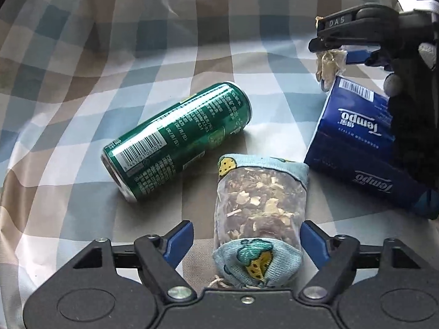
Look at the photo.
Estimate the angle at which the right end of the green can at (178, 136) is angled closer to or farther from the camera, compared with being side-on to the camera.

farther by 22°

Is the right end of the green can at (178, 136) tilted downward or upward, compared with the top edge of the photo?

up

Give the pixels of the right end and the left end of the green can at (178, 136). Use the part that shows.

(245, 94) and (115, 183)

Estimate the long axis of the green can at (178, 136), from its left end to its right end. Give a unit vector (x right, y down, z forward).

[0.72, -0.57, 0.40]

